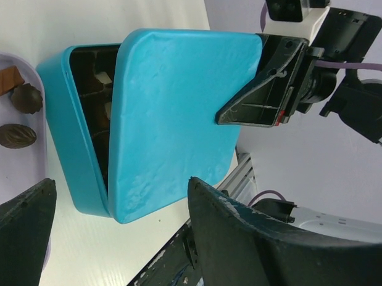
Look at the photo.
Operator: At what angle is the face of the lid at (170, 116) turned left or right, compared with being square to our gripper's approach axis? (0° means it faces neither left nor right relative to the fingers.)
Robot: Right by 37°
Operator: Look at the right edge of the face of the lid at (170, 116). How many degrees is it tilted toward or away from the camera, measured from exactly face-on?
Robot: Away by 47°
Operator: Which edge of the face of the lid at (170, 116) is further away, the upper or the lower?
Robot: Lower
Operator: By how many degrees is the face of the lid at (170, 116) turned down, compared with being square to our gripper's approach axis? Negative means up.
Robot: -20
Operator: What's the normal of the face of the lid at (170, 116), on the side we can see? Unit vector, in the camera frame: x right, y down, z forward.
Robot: (0.73, 0.39, -0.56)
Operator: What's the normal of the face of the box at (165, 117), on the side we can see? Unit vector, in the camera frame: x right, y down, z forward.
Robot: (0.73, 0.39, -0.56)
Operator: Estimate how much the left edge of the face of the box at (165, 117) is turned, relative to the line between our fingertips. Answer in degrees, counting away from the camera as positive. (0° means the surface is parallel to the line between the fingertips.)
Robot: -35
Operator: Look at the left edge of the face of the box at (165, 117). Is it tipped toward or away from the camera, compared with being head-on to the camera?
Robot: Toward
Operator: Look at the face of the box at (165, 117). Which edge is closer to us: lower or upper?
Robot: Upper
